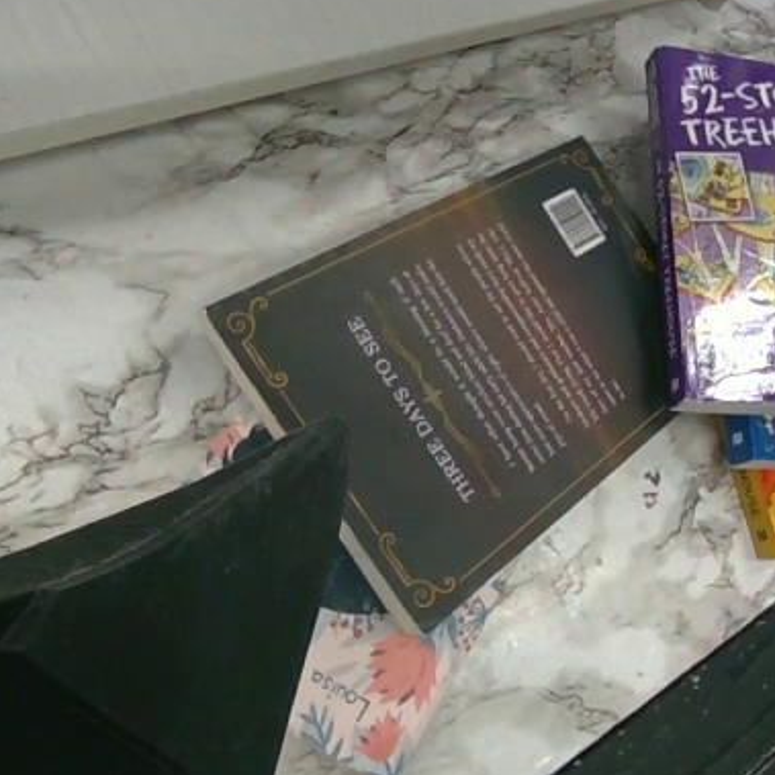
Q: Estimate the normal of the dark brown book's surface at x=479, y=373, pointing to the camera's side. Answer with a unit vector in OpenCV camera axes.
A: [0.32, -0.23, -0.92]
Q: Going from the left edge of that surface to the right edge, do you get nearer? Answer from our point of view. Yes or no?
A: No
